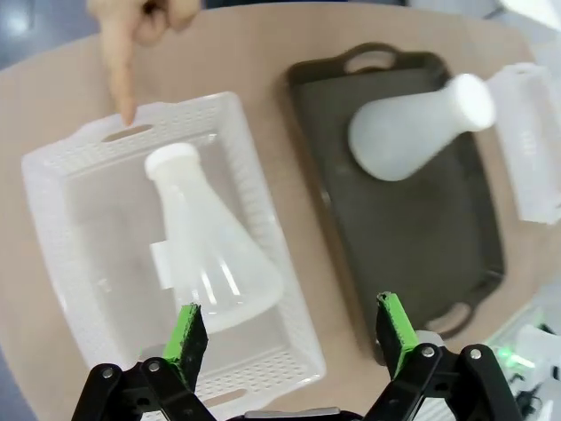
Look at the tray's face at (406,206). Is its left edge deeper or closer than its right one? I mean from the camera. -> closer
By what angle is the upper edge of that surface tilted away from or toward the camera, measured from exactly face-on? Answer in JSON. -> {"direction": "away", "degrees": 6}
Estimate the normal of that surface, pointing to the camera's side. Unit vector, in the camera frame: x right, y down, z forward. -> (0.28, -0.07, -0.96)
